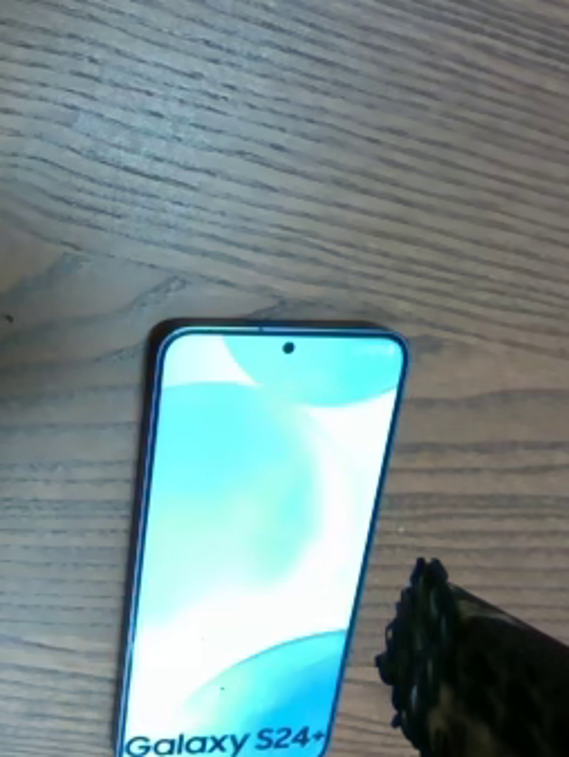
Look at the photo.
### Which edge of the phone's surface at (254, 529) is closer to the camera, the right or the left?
the left edge

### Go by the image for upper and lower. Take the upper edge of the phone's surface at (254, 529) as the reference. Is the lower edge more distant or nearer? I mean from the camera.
more distant

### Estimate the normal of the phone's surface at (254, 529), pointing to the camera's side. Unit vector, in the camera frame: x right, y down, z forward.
[0.39, 0.32, -0.86]

